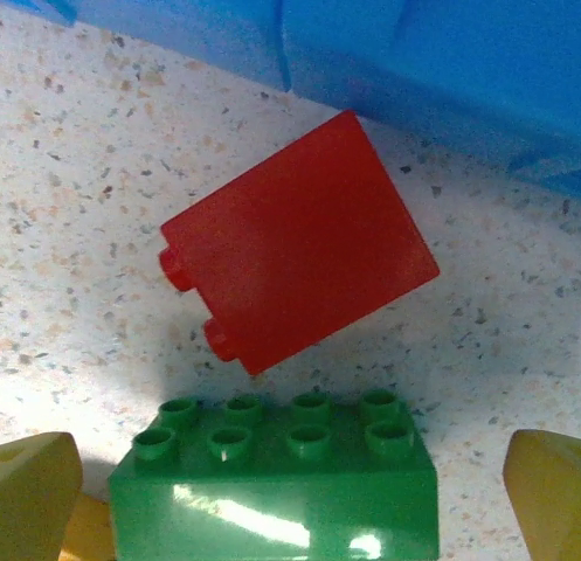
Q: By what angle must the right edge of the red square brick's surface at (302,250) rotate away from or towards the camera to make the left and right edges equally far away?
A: turn it away from the camera by 3 degrees
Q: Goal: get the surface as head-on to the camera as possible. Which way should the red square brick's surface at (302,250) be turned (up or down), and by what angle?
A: turn it up by 5 degrees
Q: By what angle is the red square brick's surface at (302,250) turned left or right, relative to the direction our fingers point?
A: left by 5 degrees
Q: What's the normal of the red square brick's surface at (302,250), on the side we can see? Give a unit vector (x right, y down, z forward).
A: (-0.08, 0.15, -0.99)
